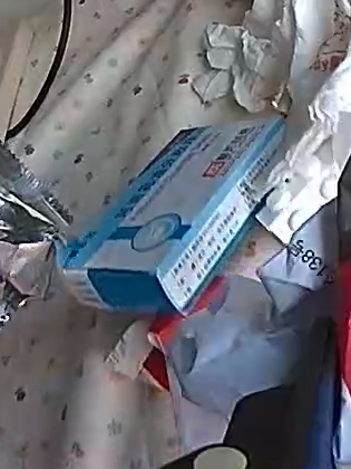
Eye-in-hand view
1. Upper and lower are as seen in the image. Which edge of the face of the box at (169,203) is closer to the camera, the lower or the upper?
lower
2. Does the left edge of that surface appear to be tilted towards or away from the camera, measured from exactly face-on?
away
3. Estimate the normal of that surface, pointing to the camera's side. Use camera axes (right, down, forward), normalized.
[-0.46, -0.76, -0.46]
